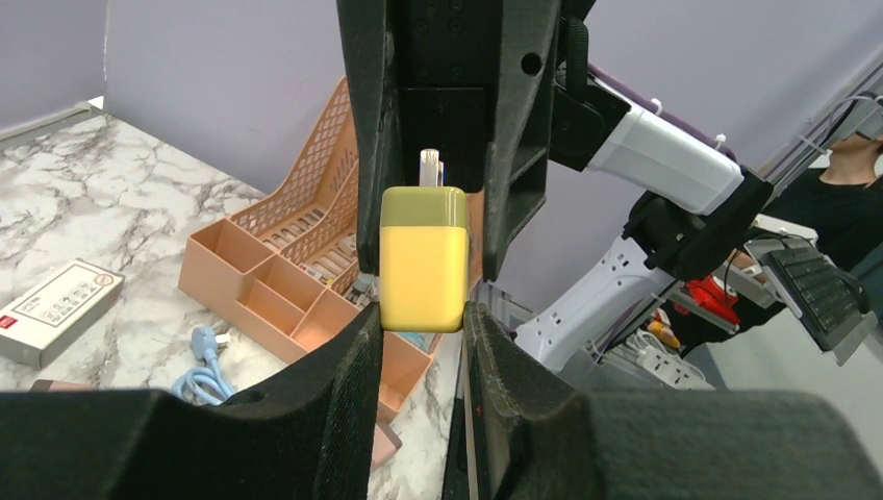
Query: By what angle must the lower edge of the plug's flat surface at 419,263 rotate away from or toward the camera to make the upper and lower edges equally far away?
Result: turn it away from the camera by 8°
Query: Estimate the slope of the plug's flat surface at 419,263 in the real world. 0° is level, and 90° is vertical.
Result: 53°
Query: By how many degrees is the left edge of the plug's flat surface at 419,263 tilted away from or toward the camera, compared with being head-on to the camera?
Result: away by 6°
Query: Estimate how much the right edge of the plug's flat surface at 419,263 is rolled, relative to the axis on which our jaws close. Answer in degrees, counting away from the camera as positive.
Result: -4
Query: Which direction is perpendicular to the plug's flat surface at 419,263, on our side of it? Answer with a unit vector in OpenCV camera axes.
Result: [-0.06, -0.17, -0.98]
